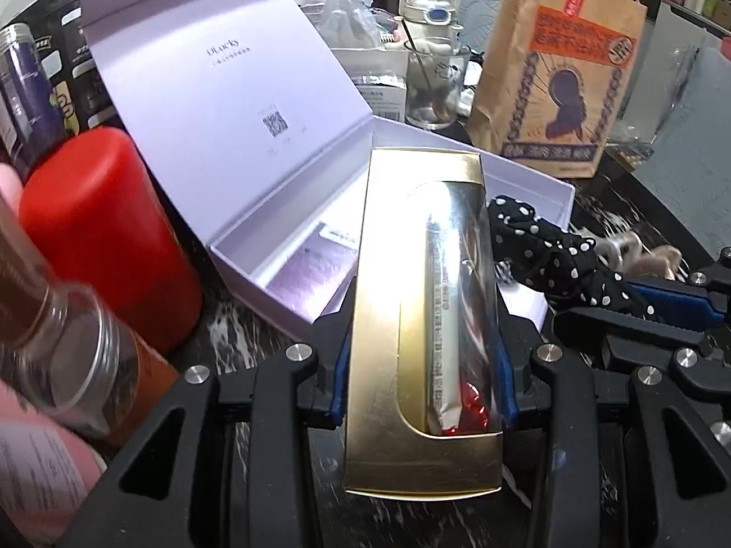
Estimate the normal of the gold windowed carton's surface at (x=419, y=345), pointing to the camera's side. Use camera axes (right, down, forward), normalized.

x=-0.05, y=-0.37, z=-0.93

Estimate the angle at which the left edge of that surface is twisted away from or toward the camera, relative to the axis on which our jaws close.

4° toward the camera

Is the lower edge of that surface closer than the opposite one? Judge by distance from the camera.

Yes

